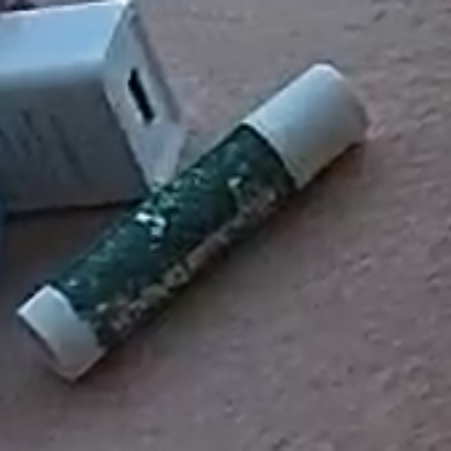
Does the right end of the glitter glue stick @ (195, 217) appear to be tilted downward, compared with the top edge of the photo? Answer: No
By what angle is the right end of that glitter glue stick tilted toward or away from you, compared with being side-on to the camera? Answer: Away by 12°
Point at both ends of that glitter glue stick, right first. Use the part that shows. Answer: (353, 90) and (40, 348)
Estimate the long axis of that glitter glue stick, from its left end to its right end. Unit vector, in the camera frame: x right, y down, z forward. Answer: [0.76, -0.61, 0.22]
